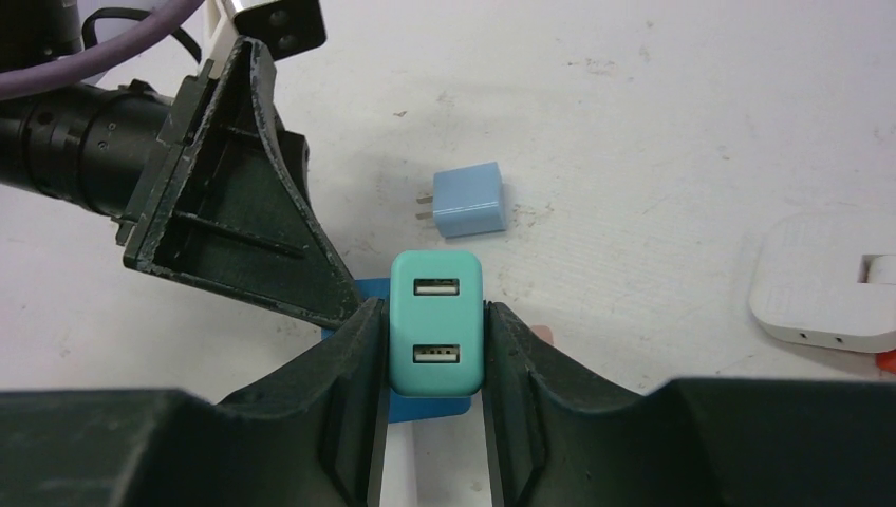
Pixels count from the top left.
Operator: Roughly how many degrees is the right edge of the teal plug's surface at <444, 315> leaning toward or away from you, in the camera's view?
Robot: 1 deg away
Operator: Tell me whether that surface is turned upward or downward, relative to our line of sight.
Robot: up
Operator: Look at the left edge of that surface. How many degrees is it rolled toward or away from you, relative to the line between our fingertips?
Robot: 1 deg toward
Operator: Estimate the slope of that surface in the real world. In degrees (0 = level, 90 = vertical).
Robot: 22 deg
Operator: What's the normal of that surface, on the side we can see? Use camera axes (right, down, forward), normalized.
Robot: [0.03, -0.28, -0.96]
